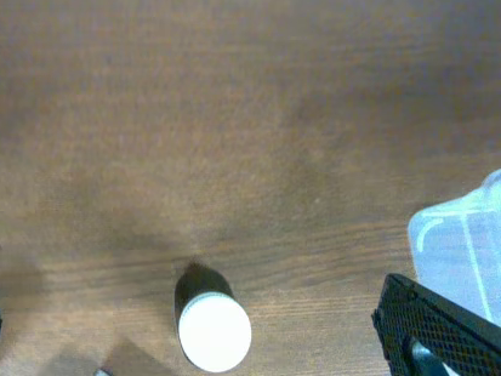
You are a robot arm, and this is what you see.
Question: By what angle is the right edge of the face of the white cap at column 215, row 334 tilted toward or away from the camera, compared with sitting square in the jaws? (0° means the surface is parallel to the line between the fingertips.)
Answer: 2 degrees away from the camera

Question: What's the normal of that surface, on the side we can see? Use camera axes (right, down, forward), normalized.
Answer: (0.18, -0.20, -0.96)

